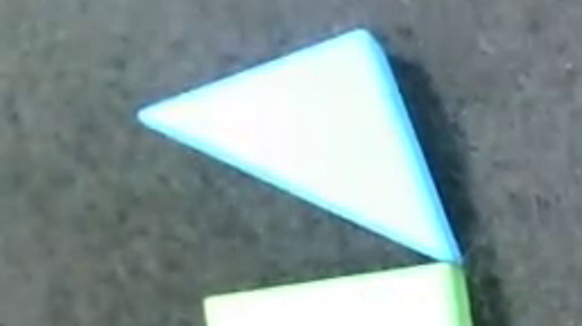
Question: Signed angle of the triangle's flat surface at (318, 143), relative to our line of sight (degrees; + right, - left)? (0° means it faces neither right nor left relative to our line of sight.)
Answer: -20

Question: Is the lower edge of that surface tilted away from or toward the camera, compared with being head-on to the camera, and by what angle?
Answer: Toward by 12 degrees.

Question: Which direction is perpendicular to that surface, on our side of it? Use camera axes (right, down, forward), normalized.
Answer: x=-0.36, y=-0.18, z=-0.91

